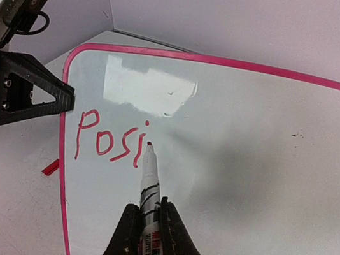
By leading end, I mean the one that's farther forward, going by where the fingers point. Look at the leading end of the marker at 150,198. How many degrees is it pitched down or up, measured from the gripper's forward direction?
down by 7 degrees
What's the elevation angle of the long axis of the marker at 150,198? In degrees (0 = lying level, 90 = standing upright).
23 degrees
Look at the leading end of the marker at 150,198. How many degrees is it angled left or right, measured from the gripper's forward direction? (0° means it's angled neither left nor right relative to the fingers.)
0 degrees
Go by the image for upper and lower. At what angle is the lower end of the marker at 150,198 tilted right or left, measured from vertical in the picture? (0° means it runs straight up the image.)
0 degrees
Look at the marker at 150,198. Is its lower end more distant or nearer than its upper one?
nearer
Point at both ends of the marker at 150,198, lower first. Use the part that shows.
150,254 and 150,141
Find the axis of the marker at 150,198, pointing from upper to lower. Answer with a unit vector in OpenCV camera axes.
(0.08, 0.44, -0.90)
